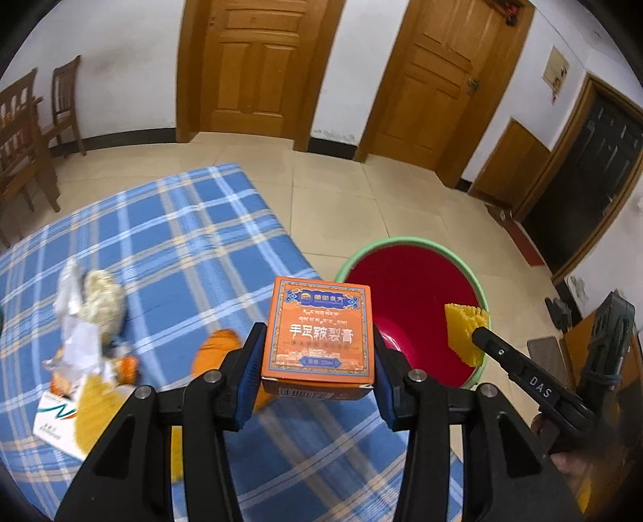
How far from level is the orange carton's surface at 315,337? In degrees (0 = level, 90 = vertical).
7°
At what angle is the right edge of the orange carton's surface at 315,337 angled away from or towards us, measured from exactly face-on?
7° away from us
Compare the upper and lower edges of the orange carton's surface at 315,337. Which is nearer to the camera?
the lower edge
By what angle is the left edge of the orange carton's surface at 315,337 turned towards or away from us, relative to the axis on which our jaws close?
6° towards us
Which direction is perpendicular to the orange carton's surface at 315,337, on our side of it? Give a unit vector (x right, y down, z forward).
x=0.13, y=-0.58, z=-0.81
